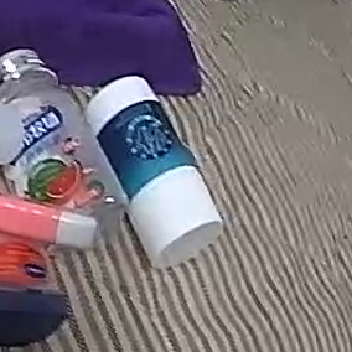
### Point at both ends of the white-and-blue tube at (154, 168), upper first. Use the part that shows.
(112, 81) and (190, 257)

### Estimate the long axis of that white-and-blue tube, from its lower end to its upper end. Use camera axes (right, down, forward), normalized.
(-0.42, -0.83, 0.36)

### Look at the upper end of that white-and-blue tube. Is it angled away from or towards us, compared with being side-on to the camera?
Away from us

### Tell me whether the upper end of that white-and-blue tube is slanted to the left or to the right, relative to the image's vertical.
To the left

